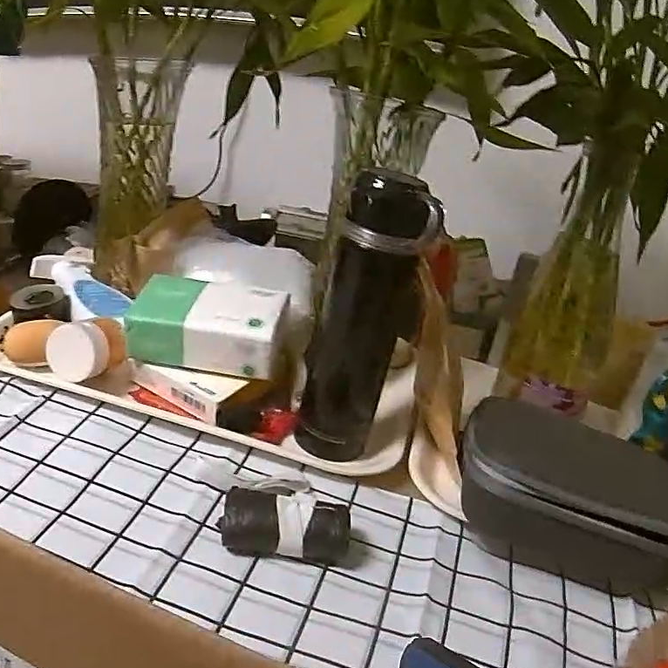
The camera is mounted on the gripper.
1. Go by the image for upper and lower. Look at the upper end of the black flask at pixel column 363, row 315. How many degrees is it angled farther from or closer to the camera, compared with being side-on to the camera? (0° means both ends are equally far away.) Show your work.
Ends: upper column 402, row 173; lower column 319, row 457
Axis, lower to upper (right, down, forward): x=0.25, y=-0.87, z=-0.42
Result: Closer by 23 degrees
